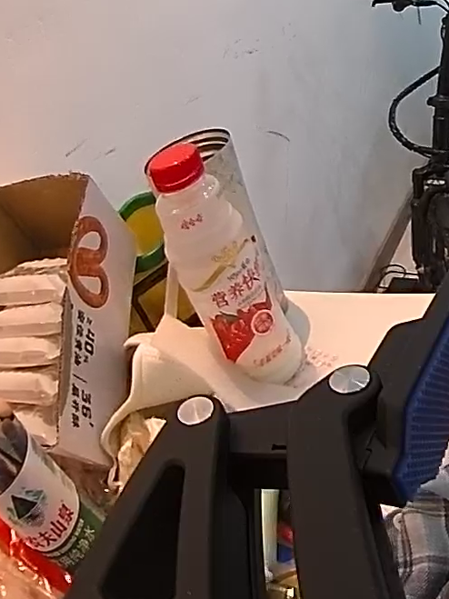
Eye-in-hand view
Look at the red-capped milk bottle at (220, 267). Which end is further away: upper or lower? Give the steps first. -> Ends: upper (166, 148); lower (286, 380)
Axis, lower to upper (right, down, forward): (-0.44, -0.77, -0.46)
Result: lower
